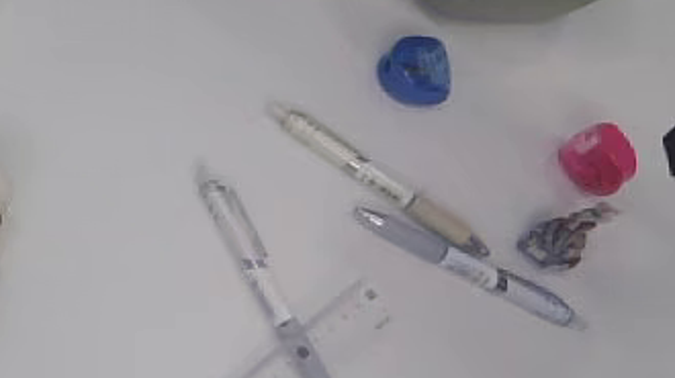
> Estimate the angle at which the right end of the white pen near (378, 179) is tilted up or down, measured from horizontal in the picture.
down by 34°
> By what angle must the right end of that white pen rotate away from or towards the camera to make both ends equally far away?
turn it towards the camera by 10°
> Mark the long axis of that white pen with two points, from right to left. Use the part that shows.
(489, 254) and (269, 105)
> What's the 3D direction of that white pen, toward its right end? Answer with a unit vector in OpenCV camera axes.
(0.82, 0.56, 0.14)
